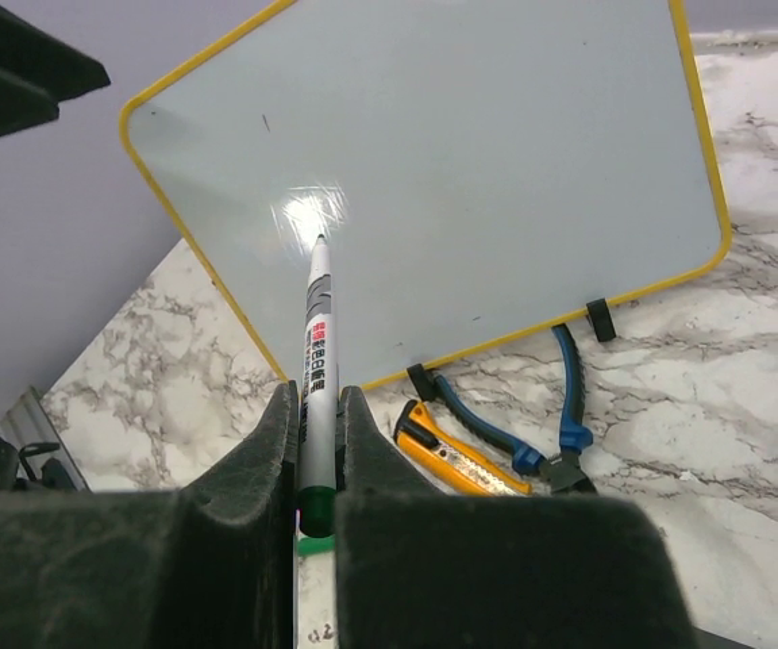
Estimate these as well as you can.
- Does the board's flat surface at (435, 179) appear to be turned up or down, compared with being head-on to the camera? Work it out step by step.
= Normal (right, down, forward): (-0.09, 0.48, -0.87)
Result: Down.
